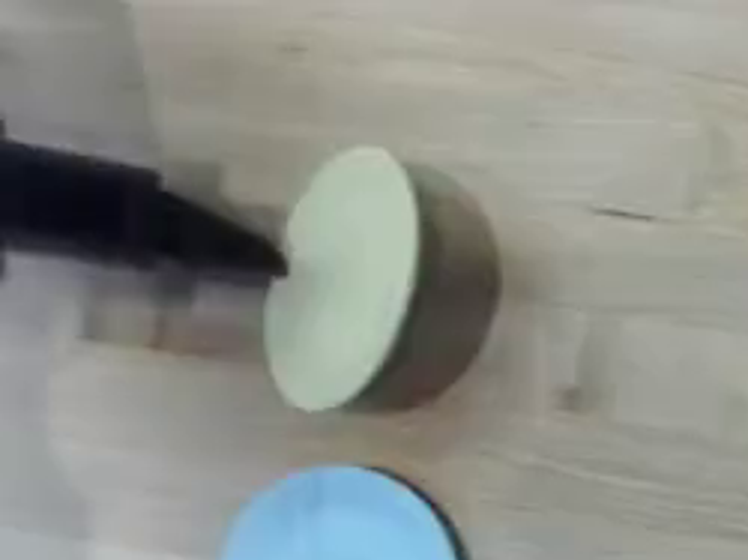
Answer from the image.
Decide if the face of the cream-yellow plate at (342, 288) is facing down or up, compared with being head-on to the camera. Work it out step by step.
Normal (right, down, forward): (-0.72, -0.27, -0.64)
Result: Up.

